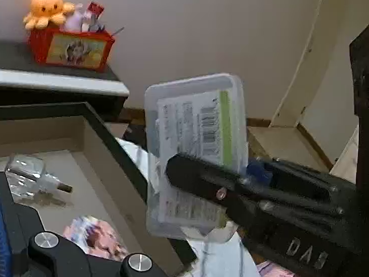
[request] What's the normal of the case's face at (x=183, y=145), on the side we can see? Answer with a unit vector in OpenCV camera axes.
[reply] [-0.43, 0.03, -0.90]
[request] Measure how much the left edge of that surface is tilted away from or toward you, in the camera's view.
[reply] 26° away from me
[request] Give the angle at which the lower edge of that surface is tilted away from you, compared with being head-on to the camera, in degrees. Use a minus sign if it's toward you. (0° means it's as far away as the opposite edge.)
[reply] 3
